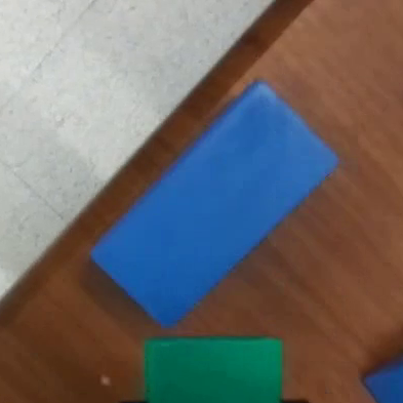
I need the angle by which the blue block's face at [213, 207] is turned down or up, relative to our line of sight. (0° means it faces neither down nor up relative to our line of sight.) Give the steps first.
Normal (right, down, forward): (0.06, -0.01, -1.00)
Result: 0 degrees
